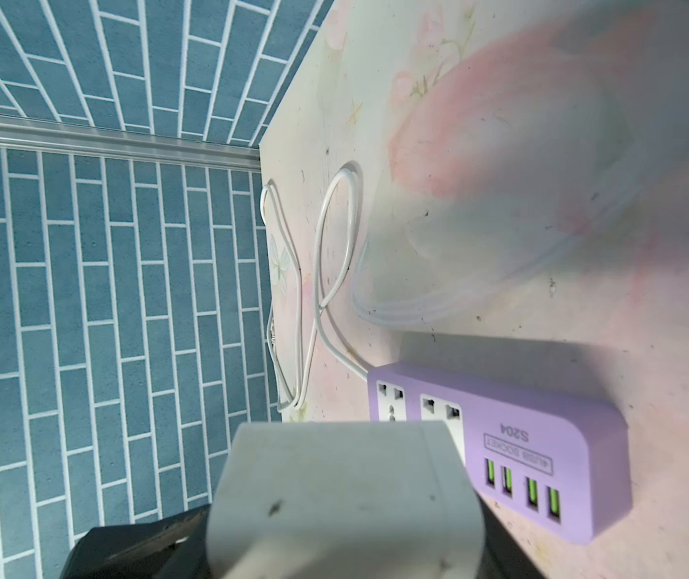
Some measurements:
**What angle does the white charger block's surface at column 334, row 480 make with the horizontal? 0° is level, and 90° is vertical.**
78°

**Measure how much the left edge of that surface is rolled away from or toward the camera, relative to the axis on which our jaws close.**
0°

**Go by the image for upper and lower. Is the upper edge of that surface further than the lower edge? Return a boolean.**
true

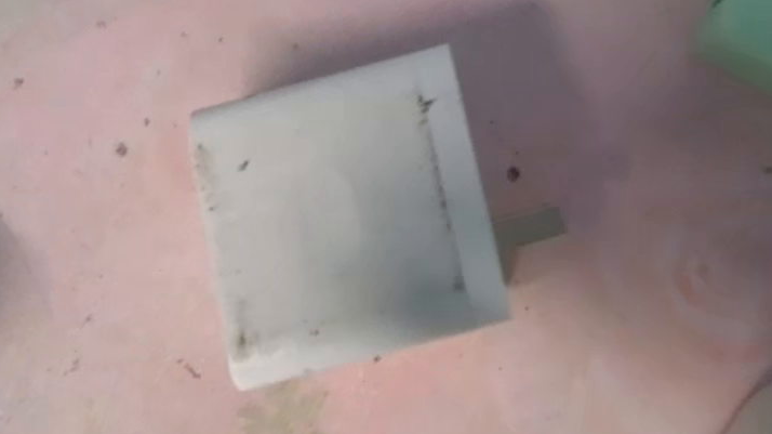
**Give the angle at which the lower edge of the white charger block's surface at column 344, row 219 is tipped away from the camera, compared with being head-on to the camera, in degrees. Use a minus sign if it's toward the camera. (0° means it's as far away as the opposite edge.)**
2

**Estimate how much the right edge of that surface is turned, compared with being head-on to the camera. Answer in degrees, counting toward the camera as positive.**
9

